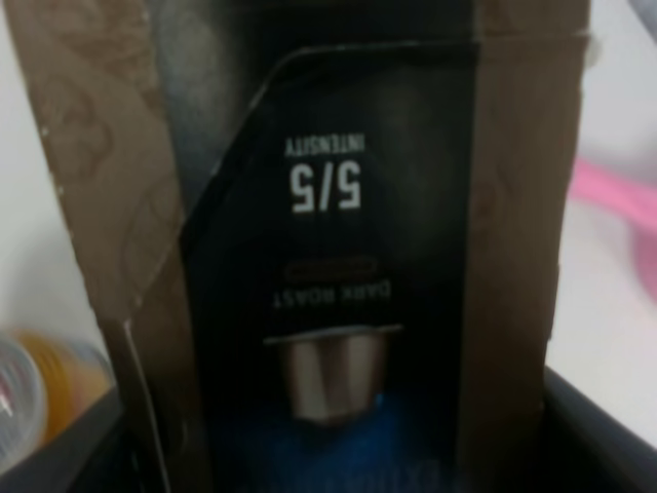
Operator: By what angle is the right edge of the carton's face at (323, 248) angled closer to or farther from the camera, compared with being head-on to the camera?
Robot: 6 degrees farther
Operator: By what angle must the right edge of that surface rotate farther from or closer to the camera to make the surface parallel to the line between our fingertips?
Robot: turn it 4 degrees closer to the camera
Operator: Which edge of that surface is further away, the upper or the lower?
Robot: lower
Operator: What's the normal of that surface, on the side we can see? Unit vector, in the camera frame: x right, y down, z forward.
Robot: [0.11, 0.32, -0.94]
